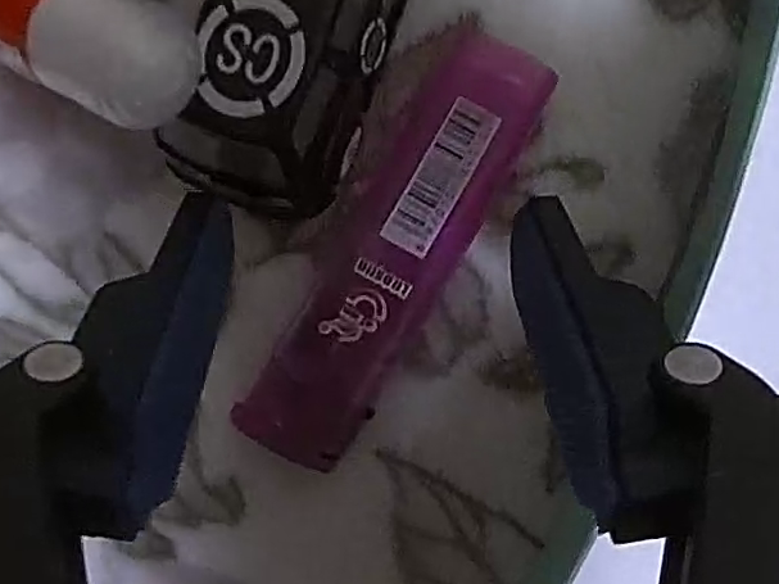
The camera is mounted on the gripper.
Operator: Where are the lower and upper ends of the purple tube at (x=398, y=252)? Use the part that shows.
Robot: (x=279, y=454) and (x=509, y=44)
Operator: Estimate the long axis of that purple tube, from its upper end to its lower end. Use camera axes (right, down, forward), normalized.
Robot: (-0.48, 0.87, 0.11)
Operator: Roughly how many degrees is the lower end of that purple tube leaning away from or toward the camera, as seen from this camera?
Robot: 4° away
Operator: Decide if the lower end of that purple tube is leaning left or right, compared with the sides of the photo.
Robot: left
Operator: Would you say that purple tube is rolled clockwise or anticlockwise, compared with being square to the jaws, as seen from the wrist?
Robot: clockwise
